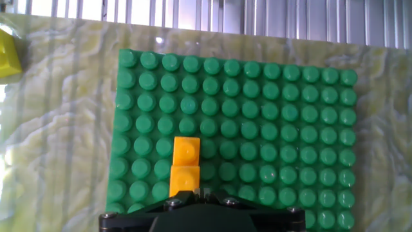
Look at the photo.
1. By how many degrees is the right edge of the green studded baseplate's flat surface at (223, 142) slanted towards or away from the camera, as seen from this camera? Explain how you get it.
Normal (right, down, forward): (0.12, -0.05, -0.99)
Result: 10° away from the camera
